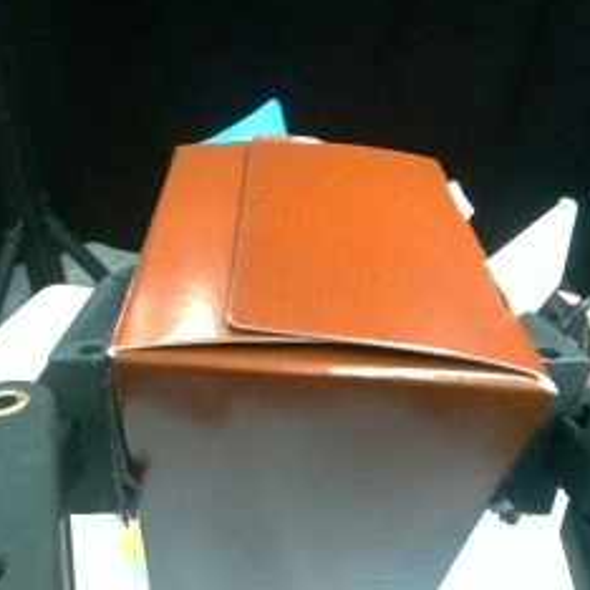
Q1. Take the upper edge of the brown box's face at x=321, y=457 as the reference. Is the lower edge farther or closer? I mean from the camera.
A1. Farther.

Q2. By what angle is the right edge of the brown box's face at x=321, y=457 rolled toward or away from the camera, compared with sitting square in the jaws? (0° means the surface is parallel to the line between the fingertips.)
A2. Toward the camera by 2 deg.

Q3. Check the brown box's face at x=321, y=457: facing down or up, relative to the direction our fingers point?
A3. Down.

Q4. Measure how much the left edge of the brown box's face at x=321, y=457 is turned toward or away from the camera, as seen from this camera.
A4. Toward the camera by 6 deg.

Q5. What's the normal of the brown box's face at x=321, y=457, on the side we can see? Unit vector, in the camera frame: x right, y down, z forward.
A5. (0.04, 0.59, -0.81)

